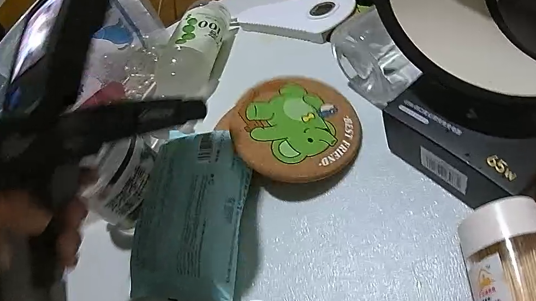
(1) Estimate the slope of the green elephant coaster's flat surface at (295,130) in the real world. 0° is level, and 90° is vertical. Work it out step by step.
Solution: Normal (right, down, forward): [-0.12, -0.52, -0.85]
Up: [-0.41, -0.57, -0.71]
Result: 18°
